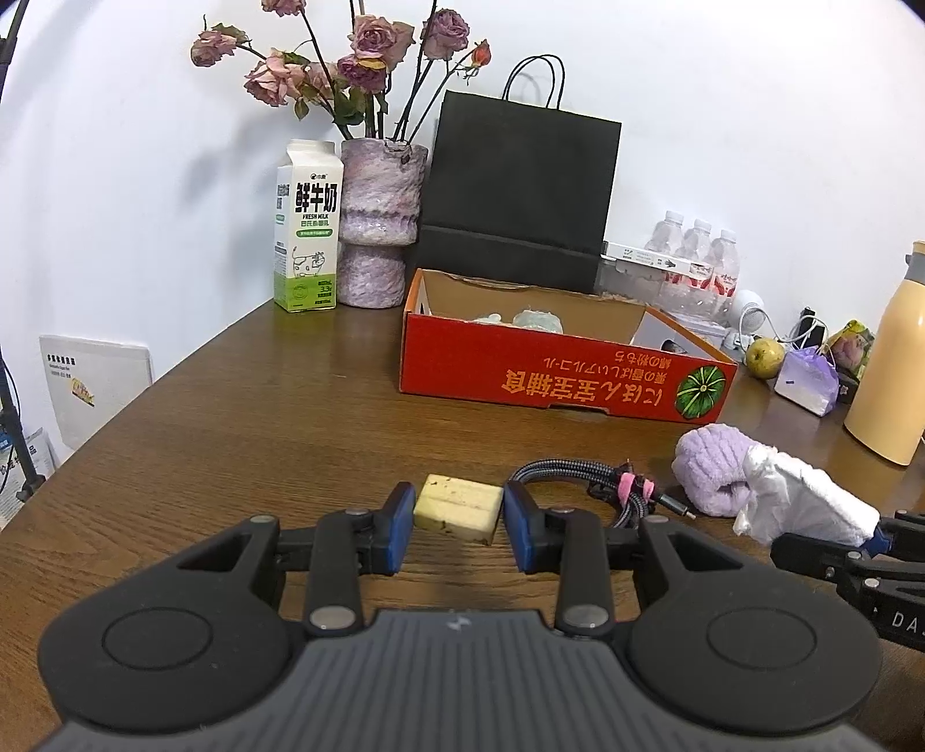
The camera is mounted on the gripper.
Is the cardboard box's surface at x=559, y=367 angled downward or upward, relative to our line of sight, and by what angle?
26 degrees down
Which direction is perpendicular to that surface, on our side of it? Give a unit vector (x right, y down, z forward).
(0.04, 0.44, -0.90)
